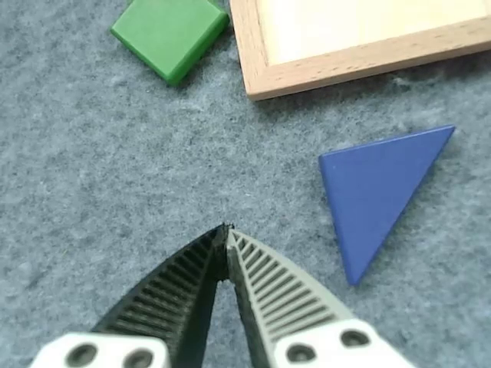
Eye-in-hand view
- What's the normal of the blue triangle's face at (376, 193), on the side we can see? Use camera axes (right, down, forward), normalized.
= [-0.15, -0.05, -0.99]
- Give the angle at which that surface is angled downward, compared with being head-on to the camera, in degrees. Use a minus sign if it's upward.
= -1
